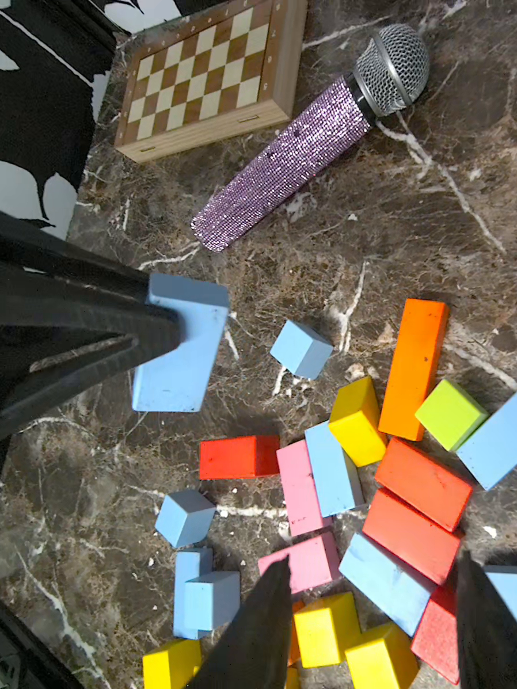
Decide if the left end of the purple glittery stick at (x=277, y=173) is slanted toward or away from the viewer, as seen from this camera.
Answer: away
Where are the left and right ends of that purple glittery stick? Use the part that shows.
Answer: (x=199, y=240) and (x=358, y=103)
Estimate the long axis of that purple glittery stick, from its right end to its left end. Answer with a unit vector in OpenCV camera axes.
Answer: [-0.69, 0.44, 0.57]
